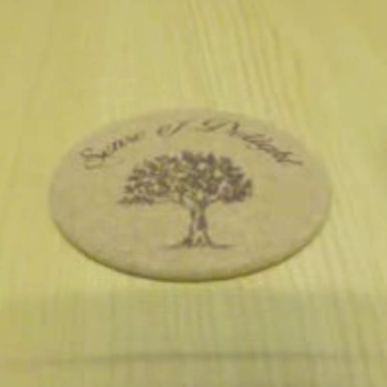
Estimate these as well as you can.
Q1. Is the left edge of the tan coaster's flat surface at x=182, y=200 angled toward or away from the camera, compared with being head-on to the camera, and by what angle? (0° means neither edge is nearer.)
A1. Away from the camera by 1°

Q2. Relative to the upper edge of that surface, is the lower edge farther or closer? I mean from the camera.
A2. Closer

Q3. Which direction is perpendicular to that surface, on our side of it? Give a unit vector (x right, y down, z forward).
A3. x=0.00, y=-0.71, z=-0.70

